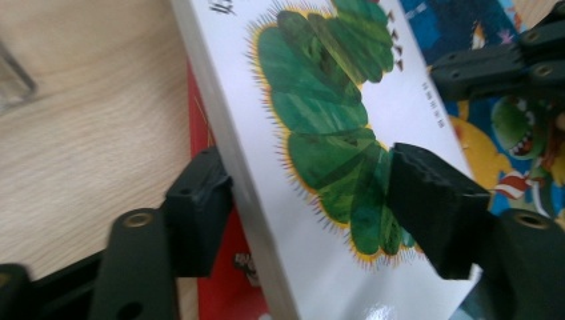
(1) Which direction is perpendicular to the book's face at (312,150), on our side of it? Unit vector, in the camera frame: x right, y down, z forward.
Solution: x=0.46, y=-0.24, z=-0.86
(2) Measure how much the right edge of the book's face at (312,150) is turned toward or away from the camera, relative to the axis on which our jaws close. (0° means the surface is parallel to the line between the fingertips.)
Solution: 27° away
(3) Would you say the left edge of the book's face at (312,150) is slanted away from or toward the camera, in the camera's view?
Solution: Toward
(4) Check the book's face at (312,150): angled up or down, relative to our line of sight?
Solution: Up
